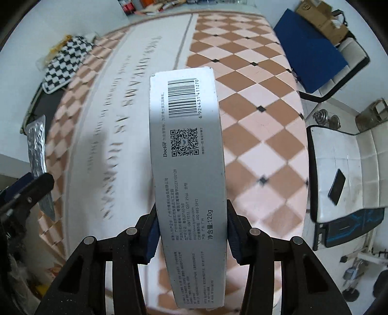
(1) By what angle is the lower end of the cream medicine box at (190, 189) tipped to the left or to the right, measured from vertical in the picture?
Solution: 4 deg to the right.
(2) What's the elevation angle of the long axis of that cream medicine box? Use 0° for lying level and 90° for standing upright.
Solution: 13 deg.
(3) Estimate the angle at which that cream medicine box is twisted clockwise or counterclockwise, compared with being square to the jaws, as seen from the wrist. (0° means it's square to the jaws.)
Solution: 4 deg counterclockwise.
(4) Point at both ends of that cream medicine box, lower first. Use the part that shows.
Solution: (200, 309) and (183, 67)
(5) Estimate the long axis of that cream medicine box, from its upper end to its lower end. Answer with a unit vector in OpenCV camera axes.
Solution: x=0.06, y=1.00, z=-0.01
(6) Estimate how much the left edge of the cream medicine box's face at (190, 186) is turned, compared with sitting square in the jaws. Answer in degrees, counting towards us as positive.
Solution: -3
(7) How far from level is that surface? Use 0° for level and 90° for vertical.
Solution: 14 deg.
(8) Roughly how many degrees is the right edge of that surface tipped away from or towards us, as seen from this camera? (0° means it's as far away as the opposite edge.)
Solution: 3 deg towards us.
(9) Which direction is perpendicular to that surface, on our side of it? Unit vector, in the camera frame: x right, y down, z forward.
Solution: x=-0.04, y=-0.01, z=-1.00
